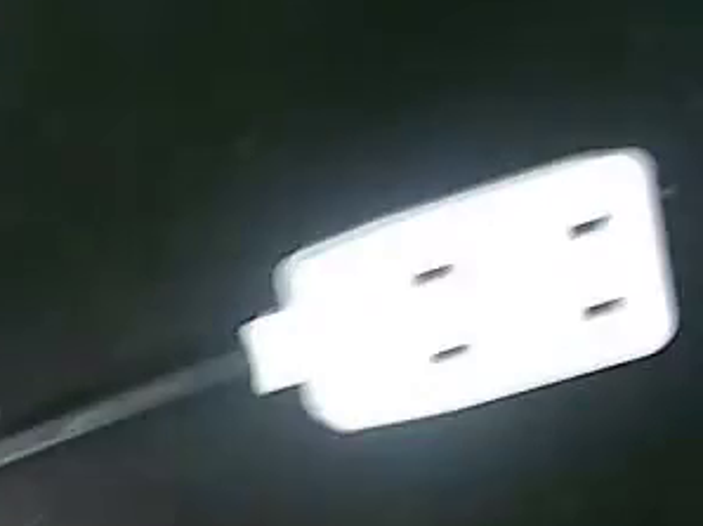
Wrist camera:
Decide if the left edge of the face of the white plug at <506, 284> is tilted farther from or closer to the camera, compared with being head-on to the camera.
closer to the camera

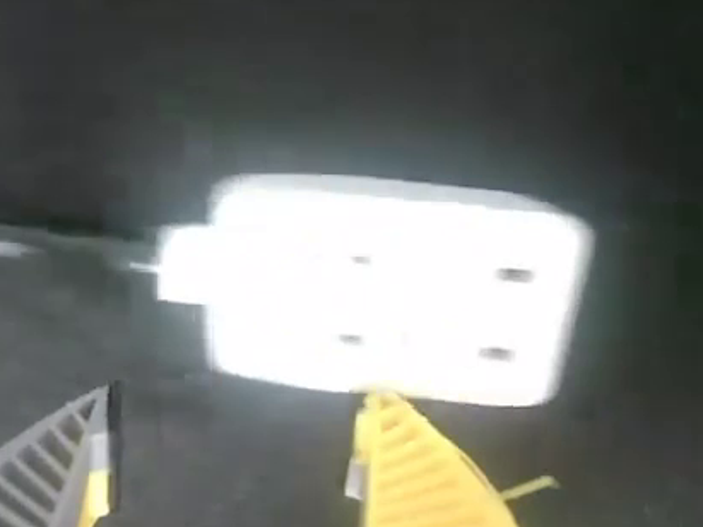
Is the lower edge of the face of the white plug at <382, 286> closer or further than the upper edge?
further

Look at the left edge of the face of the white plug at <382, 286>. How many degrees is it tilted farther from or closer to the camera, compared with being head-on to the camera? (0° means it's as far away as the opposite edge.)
closer to the camera by 15°

